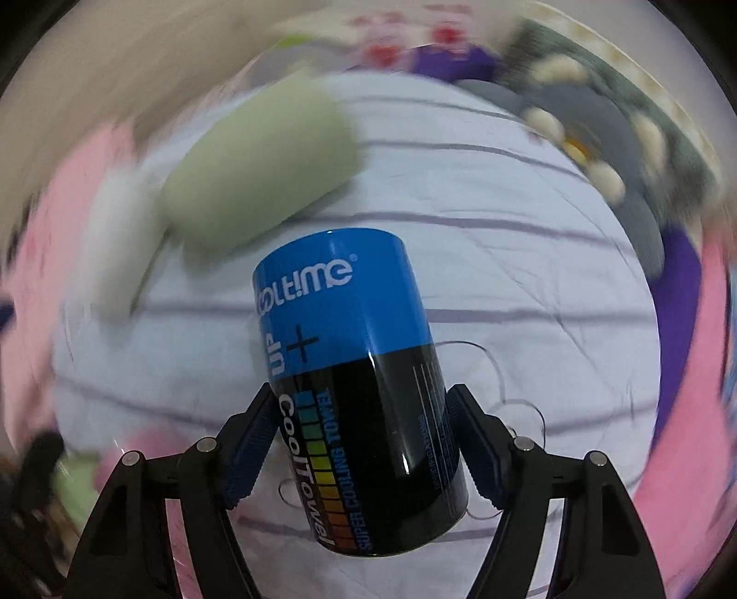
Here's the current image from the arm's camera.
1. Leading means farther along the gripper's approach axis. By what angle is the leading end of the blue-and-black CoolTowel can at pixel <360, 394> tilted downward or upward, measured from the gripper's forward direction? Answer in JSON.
{"direction": "up", "degrees": 64}
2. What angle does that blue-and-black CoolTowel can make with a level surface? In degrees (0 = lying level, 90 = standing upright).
3°.
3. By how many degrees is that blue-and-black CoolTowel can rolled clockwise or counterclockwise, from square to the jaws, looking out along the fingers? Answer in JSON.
{"direction": "CCW", "degrees": 11}
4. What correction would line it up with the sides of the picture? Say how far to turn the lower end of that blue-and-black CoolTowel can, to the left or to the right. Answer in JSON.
{"turn": "left", "degrees": 10}
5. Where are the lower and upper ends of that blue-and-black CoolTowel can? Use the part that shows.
<391, 554> and <332, 230>
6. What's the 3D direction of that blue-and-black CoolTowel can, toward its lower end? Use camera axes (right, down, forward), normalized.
[0.18, 0.95, -0.24]
